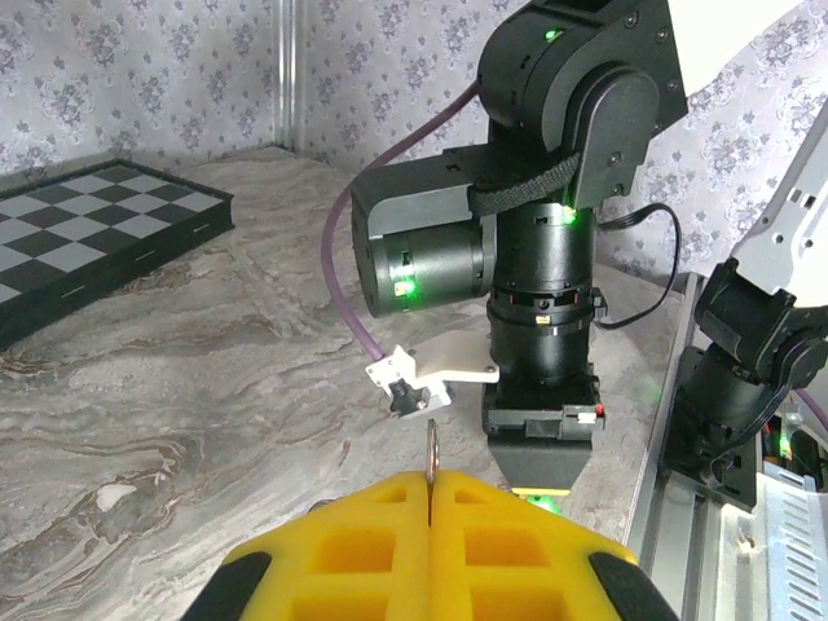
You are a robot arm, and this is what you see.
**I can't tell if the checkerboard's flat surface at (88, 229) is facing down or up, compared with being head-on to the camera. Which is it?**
up

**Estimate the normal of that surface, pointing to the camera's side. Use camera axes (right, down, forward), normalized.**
[0.14, -0.82, -0.56]

